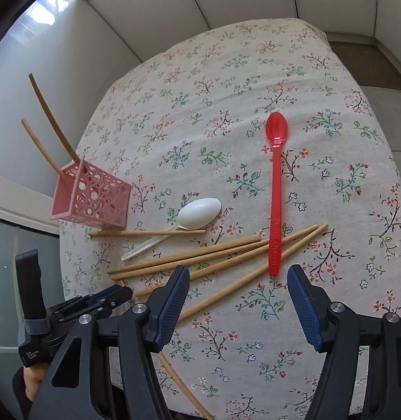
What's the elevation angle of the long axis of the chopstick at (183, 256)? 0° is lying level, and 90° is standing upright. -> 0°
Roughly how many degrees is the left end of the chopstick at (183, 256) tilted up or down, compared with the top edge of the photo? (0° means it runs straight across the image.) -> Down by 13°
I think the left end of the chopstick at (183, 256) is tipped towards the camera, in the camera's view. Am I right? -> No
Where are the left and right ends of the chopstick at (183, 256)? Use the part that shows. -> (106, 272) and (260, 236)
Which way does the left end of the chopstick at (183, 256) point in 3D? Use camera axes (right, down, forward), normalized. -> x=-0.89, y=0.28, z=0.37
